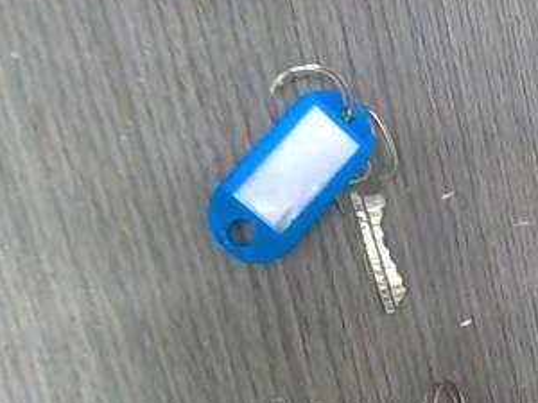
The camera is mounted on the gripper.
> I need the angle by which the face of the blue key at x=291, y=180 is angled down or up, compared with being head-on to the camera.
8 degrees up
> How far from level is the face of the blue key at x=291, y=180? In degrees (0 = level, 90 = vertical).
3 degrees
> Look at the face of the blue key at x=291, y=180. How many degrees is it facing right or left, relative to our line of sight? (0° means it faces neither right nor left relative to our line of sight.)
2 degrees right
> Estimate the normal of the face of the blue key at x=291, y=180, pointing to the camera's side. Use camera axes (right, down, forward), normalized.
x=0.00, y=-0.11, z=-0.99
